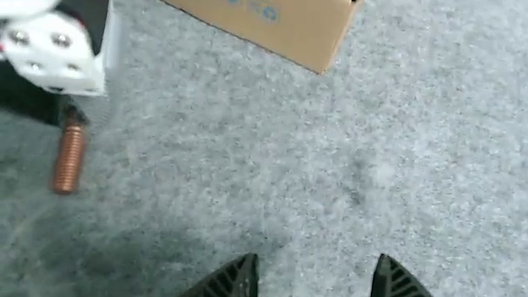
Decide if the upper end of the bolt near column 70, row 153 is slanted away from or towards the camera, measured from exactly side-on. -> Away
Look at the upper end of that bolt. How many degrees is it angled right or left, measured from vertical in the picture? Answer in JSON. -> {"direction": "right", "degrees": 9}
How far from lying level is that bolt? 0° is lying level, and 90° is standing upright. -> 20°
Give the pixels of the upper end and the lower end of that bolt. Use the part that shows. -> column 77, row 112 and column 64, row 194
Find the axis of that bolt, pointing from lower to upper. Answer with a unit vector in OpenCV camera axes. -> x=0.10, y=-0.97, z=0.22
